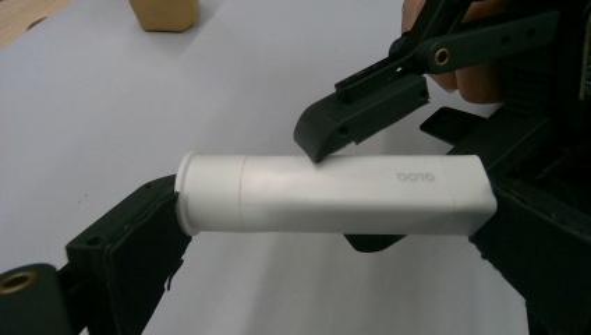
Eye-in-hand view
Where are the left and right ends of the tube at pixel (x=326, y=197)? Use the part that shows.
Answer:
(x=174, y=195) and (x=496, y=198)
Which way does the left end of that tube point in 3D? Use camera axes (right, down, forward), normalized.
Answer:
[-1.00, -0.01, -0.01]
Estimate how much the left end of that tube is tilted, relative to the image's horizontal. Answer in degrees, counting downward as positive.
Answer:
0
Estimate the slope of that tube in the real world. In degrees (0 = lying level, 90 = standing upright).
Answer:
5 degrees
